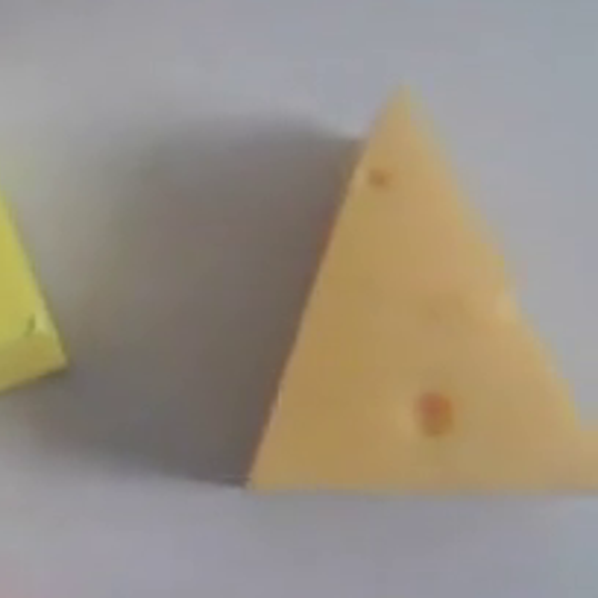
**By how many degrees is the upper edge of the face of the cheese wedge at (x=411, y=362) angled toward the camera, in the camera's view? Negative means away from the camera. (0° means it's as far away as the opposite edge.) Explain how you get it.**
Normal (right, down, forward): x=0.06, y=-0.16, z=-0.98
Result: -7

